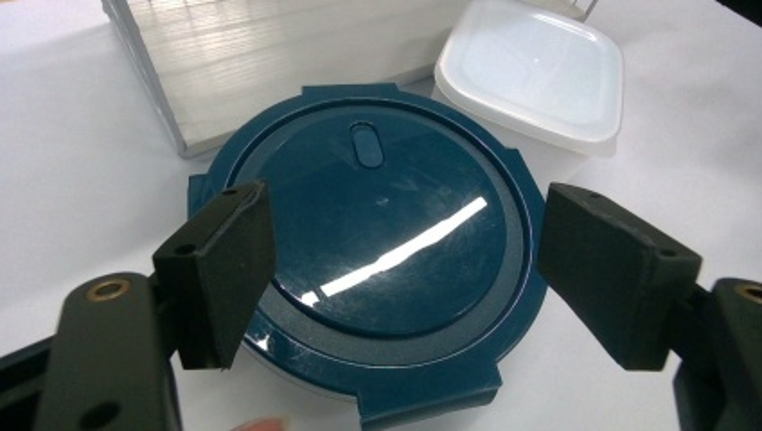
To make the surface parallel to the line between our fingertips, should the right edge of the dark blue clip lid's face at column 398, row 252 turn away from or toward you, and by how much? turn it toward me by 9 degrees
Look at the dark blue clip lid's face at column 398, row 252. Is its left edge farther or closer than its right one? closer
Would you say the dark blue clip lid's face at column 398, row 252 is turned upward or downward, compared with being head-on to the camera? up
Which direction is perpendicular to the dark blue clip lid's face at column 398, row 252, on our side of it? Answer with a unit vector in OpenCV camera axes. [0.15, -0.50, -0.85]
